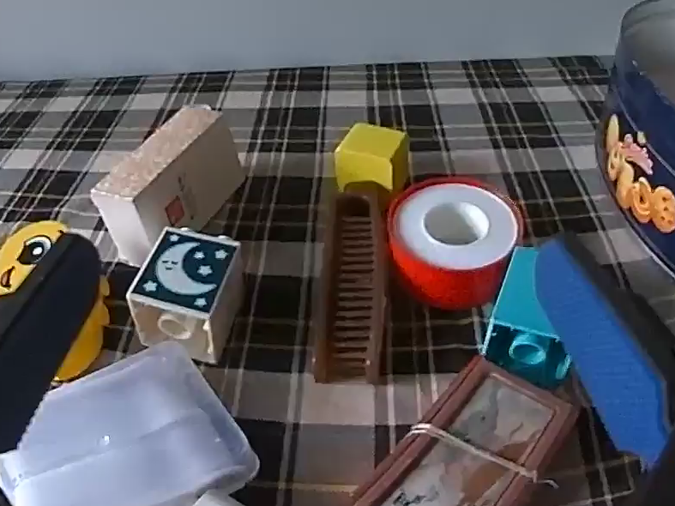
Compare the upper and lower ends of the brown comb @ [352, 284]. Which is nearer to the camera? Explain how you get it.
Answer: Ends: lower [344, 383]; upper [358, 184]
Axis, upper to lower (right, down, forward): x=-0.07, y=0.72, z=-0.69
Result: lower
